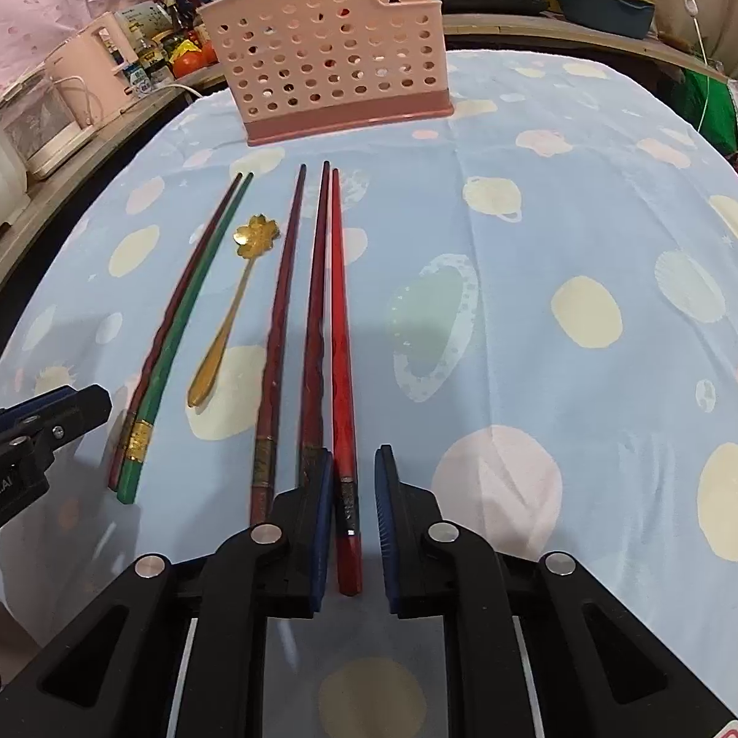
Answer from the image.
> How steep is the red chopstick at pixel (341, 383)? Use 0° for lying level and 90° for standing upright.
1°
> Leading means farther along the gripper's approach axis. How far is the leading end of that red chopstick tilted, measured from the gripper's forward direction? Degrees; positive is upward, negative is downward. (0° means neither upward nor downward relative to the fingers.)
43
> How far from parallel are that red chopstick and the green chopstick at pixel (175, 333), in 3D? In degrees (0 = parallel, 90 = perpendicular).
8°
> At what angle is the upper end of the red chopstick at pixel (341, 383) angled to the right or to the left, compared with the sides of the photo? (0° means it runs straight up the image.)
left by 2°
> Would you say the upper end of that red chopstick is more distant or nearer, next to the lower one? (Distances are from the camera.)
more distant
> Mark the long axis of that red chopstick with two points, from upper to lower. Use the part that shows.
(335, 169) and (351, 595)
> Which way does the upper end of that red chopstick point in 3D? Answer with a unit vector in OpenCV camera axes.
[-0.07, -0.85, 0.52]
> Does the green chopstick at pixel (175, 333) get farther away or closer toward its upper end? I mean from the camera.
farther away
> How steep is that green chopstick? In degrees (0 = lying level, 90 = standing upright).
1°
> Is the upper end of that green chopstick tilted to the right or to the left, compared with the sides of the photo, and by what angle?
right by 21°
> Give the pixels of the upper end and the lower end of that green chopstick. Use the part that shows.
(251, 172) and (123, 503)
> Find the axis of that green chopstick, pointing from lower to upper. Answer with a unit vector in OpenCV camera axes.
[0.07, -0.86, 0.50]
